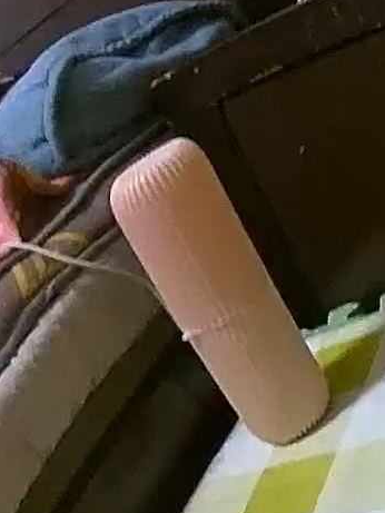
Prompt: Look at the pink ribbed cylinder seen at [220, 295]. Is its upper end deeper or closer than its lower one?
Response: Closer

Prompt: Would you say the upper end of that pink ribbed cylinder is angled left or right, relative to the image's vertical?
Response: Left

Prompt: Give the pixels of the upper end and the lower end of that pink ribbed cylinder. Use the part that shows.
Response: [140, 157] and [307, 430]

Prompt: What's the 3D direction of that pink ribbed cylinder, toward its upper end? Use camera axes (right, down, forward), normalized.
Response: (-0.53, -0.81, -0.26)

